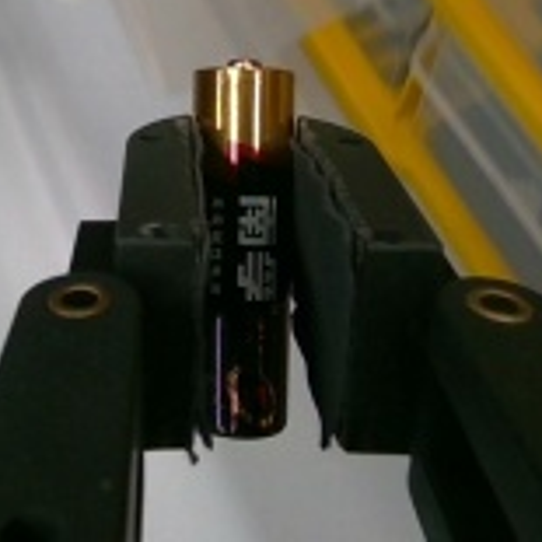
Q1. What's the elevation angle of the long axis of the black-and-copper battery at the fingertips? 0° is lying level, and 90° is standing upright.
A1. 16 degrees

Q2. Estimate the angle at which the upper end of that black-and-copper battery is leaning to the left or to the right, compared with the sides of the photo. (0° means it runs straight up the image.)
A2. 0 degrees

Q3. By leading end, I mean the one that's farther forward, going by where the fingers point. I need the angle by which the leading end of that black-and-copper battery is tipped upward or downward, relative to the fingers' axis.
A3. 64 degrees up

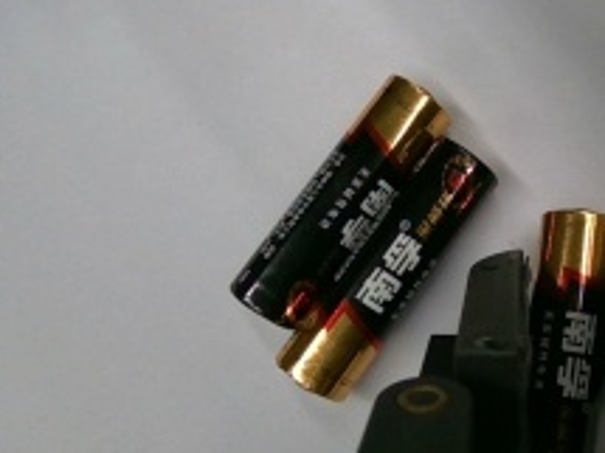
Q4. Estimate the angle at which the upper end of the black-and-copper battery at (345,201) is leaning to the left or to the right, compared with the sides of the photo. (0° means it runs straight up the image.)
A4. 36 degrees right

